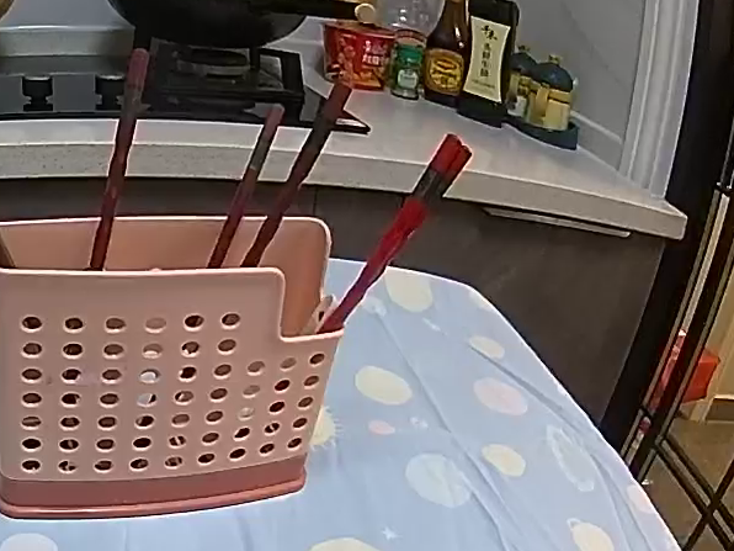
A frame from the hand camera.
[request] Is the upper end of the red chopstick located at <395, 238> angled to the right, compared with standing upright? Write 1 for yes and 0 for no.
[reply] 1
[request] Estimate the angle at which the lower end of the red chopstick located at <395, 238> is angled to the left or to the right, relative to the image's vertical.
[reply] 36 degrees left
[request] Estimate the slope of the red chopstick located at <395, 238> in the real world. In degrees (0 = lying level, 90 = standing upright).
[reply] 63 degrees
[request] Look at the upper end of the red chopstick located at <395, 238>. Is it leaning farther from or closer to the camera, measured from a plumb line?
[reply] Farther
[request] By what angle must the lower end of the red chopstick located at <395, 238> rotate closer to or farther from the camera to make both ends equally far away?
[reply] Turn it 4 degrees closer to the camera
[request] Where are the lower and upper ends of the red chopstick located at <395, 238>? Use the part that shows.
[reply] <324, 335> and <462, 141>
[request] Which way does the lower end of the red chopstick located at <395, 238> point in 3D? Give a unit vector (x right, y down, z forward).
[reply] [-0.61, 0.78, 0.13]
